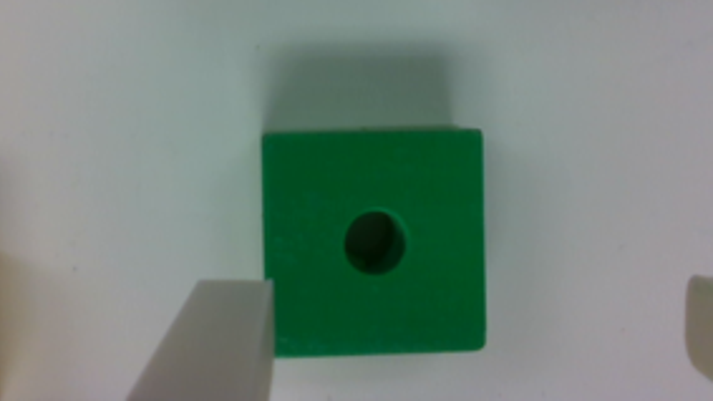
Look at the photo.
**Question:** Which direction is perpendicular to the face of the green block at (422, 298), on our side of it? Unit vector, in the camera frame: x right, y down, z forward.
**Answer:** (0.11, 0.12, -0.99)

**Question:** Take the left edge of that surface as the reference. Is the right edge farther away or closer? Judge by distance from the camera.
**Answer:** farther away

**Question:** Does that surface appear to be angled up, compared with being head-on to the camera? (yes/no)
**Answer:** no

